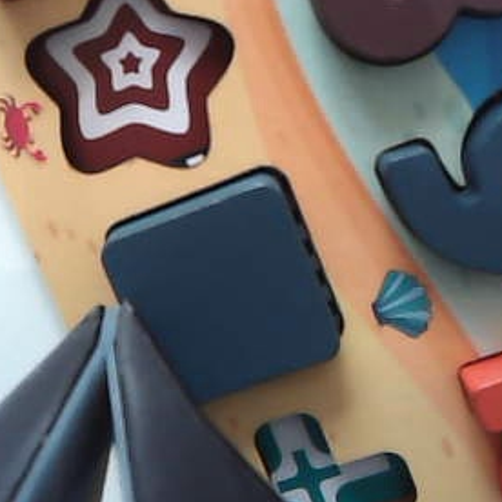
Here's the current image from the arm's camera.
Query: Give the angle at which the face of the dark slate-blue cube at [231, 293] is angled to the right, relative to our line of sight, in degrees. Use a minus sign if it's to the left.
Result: 1
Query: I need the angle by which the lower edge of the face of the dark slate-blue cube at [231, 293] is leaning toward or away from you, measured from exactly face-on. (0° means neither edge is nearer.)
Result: 18° away from me
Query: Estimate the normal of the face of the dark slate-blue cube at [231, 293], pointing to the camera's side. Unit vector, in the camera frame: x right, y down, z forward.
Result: (0.03, 0.27, -0.96)
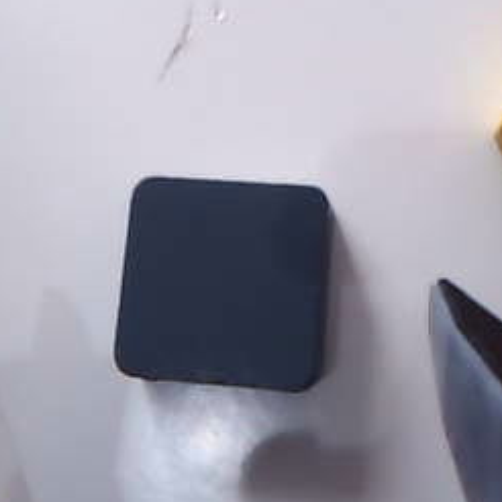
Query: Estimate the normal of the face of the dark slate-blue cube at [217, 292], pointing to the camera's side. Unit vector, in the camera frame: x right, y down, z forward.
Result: (-0.13, -0.12, -0.98)
